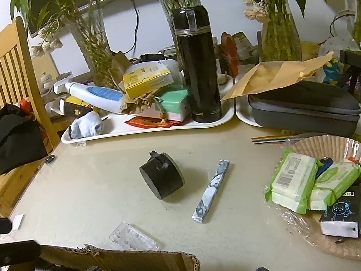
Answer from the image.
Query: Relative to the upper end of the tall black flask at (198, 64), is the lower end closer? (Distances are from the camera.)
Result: No
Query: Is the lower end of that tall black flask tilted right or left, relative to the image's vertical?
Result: Right
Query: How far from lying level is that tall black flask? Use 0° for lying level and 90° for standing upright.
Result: 88°
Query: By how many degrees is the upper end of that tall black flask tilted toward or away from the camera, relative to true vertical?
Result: 1° toward
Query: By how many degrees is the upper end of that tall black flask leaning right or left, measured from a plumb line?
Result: 2° right
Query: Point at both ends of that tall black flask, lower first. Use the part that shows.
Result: (206, 123) and (188, 7)
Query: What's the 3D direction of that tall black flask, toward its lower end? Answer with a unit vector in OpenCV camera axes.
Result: x=0.16, y=0.81, z=0.57
